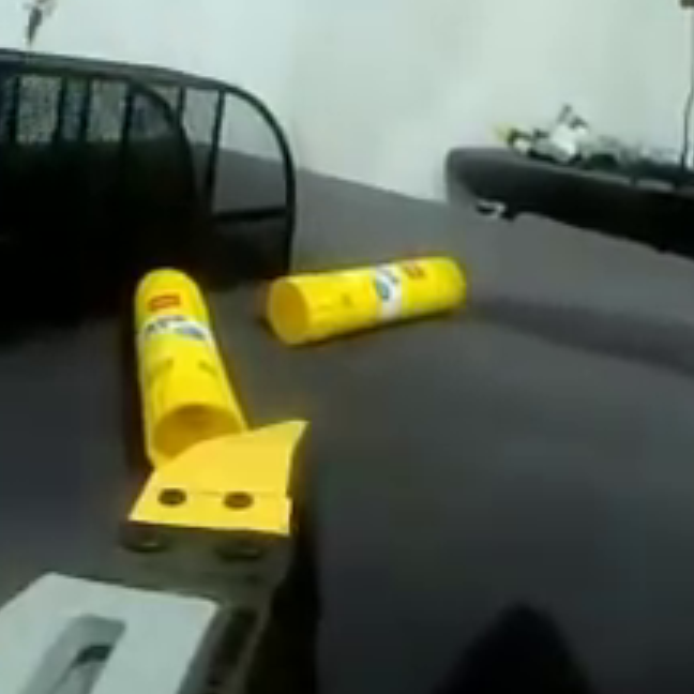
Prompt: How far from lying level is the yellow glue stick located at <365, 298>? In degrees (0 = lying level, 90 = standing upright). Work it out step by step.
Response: Ends: right <464, 277>; left <267, 317>
Axis, left to right (right, down, forward): (0.73, -0.20, 0.65)
Up: (0.13, -0.92, -0.38)
Result: 2°.

